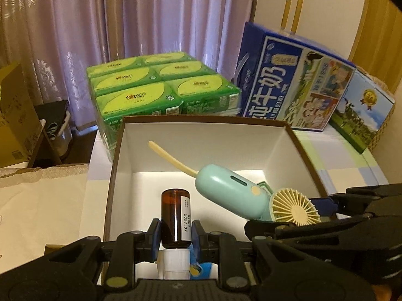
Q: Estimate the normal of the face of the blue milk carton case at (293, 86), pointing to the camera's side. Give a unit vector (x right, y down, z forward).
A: [0.19, 0.72, -0.67]
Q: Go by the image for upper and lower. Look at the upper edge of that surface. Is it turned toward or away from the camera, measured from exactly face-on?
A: Toward the camera
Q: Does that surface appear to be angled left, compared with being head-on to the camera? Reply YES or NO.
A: NO
